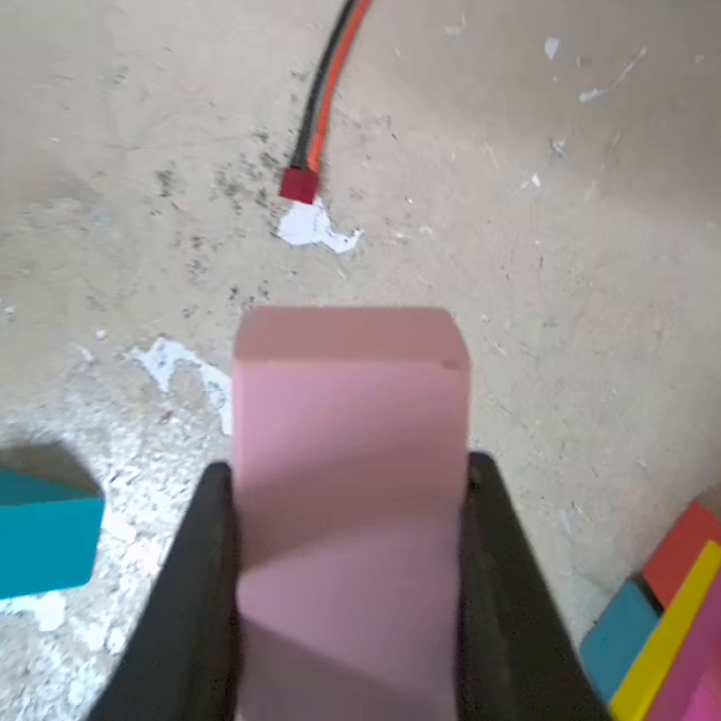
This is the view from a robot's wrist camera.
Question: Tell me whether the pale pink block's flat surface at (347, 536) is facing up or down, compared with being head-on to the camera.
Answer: down

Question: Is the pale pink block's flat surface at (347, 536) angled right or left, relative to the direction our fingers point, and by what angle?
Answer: right by 1°

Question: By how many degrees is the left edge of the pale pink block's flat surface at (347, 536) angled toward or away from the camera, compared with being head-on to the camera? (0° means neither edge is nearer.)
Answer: toward the camera by 4°

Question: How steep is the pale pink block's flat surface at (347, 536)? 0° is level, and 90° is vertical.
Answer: 14°

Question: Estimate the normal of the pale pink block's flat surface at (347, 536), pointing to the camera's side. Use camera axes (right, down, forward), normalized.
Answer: [0.07, 0.35, -0.93]

